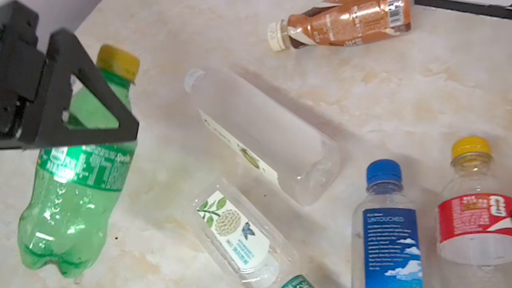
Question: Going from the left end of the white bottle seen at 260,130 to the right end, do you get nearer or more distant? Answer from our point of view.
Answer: Nearer.

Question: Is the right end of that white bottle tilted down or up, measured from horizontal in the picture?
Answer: Down.

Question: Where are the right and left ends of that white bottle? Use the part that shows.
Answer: 329,185 and 189,73

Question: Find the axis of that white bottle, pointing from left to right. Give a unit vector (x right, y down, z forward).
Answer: (0.67, 0.52, -0.53)

